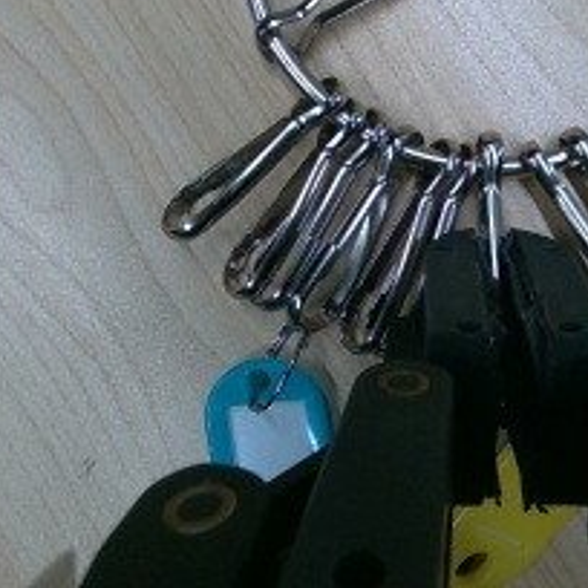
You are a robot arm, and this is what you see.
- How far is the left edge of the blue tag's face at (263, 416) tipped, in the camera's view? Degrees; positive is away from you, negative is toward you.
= 15
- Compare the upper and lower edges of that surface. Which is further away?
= the lower edge
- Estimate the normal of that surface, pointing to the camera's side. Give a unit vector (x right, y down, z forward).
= x=-0.21, y=0.13, z=-0.97
